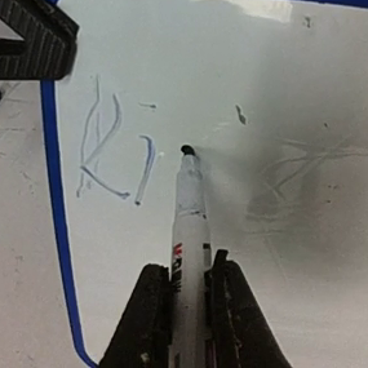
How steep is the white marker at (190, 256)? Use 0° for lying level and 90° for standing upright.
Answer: 30°.
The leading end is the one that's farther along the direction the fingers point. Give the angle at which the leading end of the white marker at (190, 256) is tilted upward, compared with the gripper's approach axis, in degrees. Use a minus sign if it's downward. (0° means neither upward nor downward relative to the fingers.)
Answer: -8
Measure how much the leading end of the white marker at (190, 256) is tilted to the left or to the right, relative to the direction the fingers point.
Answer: Right by 1°.
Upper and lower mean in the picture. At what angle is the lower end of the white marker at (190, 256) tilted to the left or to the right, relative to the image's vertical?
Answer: 0°.
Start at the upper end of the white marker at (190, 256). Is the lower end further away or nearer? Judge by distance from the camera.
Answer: Nearer.
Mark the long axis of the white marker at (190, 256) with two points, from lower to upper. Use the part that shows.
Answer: (189, 367) and (190, 146)
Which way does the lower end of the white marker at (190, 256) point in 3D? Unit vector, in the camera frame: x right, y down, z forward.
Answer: x=-0.02, y=0.57, z=-0.82
